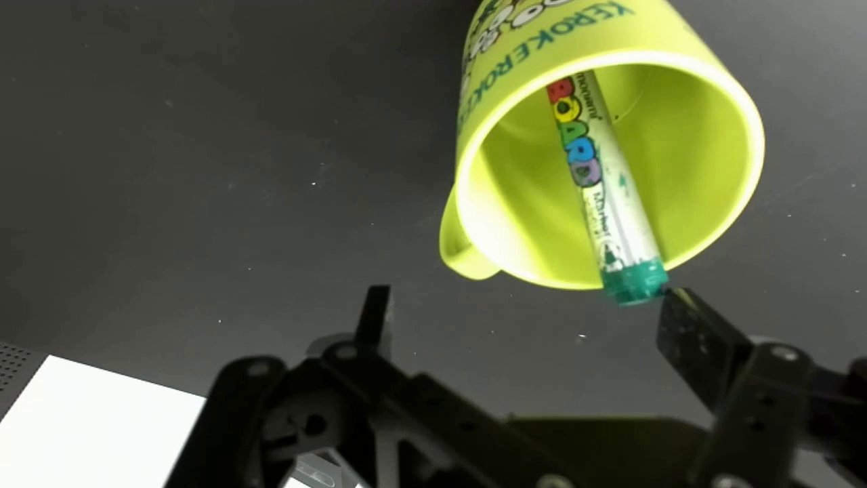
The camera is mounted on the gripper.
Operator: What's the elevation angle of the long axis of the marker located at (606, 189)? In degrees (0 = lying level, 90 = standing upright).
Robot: 56 degrees
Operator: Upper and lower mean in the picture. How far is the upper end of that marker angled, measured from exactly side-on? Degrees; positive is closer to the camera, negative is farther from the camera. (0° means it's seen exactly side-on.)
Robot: -17
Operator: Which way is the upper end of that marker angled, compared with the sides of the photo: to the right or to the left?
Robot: To the left
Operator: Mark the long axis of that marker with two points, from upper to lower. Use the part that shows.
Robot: (570, 75) and (642, 302)
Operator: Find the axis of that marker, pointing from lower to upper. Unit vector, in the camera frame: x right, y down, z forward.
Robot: [-0.20, -0.95, 0.26]
